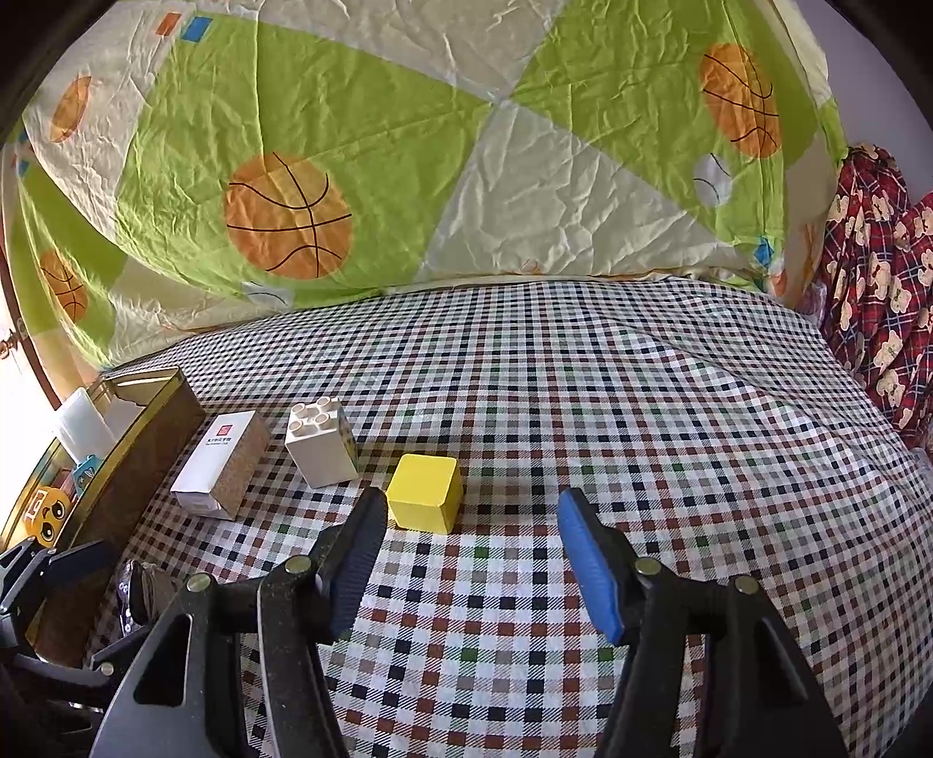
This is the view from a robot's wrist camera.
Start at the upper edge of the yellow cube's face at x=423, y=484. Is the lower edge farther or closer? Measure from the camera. Closer.
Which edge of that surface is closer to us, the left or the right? The right edge.
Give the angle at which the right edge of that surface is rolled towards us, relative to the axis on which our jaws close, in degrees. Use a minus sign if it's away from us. 5
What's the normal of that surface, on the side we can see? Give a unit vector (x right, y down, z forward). (-0.09, -0.80, -0.59)
